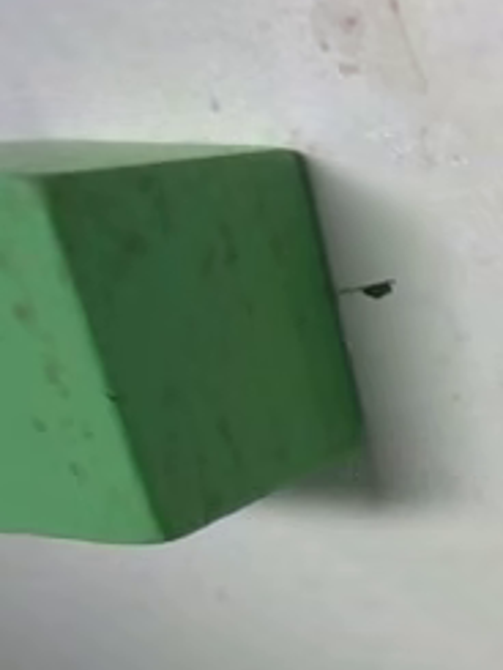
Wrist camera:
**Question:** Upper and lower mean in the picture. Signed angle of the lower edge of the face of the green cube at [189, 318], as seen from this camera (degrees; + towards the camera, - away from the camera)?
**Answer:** 7

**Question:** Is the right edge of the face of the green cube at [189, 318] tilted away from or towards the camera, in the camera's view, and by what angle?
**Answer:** 43 deg away from the camera.

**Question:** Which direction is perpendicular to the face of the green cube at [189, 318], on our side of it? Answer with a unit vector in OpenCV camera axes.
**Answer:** [0.71, -0.08, -0.70]

